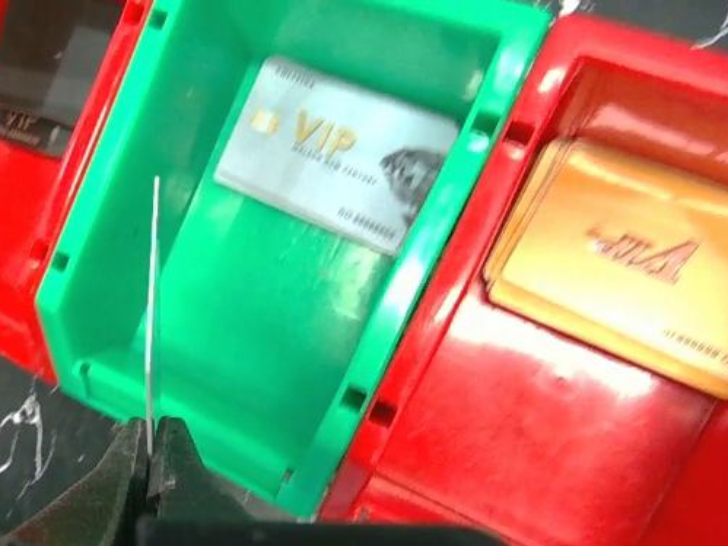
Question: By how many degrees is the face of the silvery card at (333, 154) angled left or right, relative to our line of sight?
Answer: Left by 7 degrees.

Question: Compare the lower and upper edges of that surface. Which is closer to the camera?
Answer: The lower edge.

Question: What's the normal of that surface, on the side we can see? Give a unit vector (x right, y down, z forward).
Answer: (-0.06, -0.09, -0.99)

